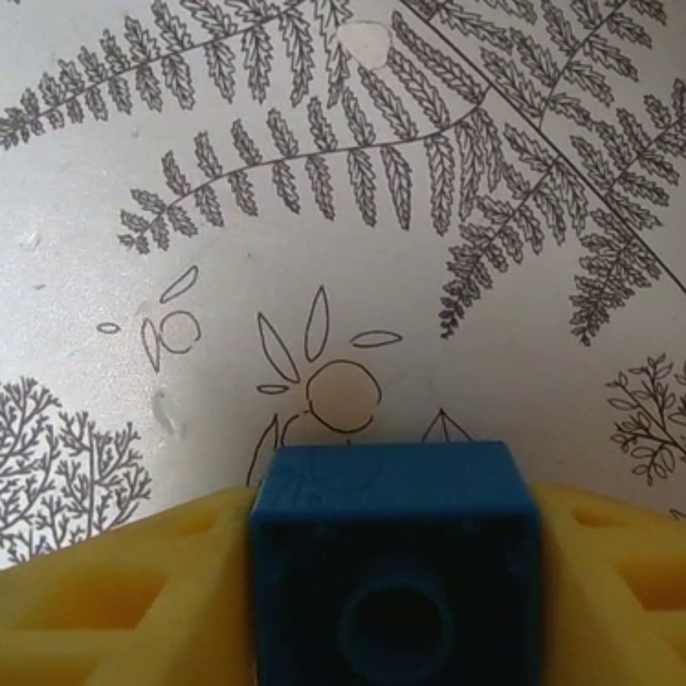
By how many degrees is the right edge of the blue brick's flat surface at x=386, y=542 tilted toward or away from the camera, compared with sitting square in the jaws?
3 deg away.
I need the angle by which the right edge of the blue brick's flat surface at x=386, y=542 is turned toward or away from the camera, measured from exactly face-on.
4 deg away.
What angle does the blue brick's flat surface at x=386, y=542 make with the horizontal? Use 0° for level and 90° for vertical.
4 deg.
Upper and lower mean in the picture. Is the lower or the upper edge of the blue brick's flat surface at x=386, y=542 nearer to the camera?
Upper.
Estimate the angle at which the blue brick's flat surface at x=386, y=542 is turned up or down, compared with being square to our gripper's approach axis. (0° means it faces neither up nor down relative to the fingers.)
22 deg up.
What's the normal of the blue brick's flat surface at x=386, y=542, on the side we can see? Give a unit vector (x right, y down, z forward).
x=0.00, y=0.19, z=-0.98
